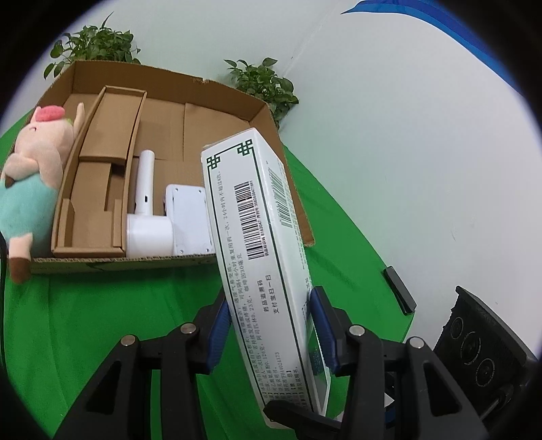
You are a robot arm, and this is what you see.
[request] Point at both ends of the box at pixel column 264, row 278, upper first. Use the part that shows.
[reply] column 233, row 132 and column 302, row 421
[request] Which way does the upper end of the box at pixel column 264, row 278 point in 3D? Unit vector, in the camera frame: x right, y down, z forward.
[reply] [-0.23, -0.96, 0.19]
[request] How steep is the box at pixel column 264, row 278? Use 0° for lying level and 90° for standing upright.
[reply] 26°.
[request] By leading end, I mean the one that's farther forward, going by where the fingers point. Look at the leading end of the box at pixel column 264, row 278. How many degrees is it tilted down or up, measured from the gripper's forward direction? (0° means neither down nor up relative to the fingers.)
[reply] Up by 68°.
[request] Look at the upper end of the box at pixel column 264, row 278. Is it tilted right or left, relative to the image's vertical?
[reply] Left.
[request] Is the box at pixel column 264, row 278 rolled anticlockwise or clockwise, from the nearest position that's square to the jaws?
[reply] Anticlockwise.
